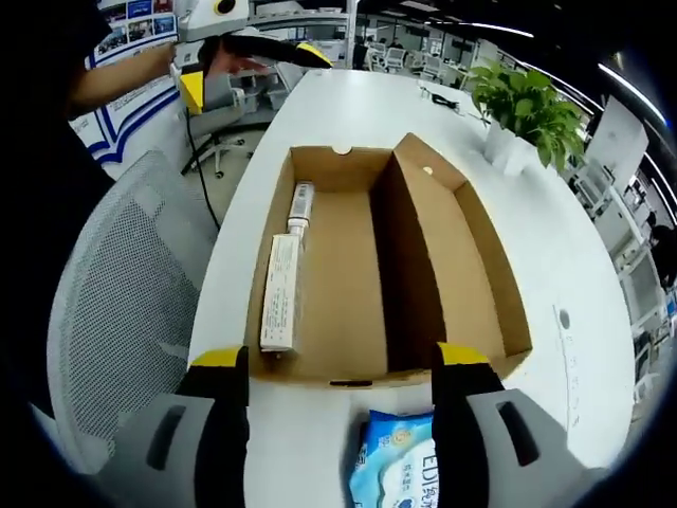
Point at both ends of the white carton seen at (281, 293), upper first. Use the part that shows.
(287, 234) and (277, 352)
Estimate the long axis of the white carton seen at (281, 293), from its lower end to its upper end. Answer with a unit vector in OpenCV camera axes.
[-0.04, -0.83, 0.55]
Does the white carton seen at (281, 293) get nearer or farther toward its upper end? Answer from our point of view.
farther
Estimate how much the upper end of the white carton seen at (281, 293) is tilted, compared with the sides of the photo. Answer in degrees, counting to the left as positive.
-5
